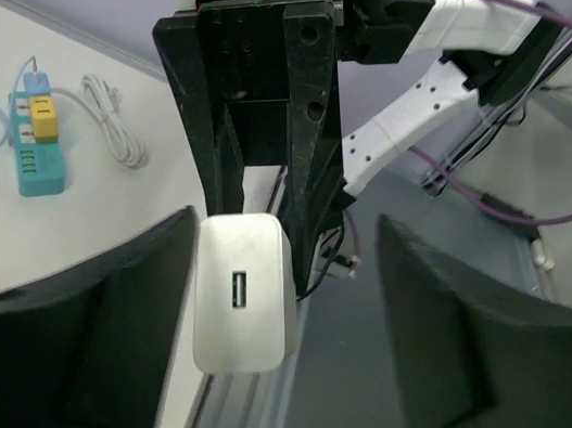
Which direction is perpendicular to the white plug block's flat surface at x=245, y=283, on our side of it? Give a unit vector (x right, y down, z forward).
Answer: (-0.08, -0.27, -0.96)
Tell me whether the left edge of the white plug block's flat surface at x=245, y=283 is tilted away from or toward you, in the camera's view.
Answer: away
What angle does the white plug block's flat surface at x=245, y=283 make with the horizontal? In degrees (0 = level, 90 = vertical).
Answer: 34 deg
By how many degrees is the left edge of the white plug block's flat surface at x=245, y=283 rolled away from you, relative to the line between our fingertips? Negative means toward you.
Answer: 2
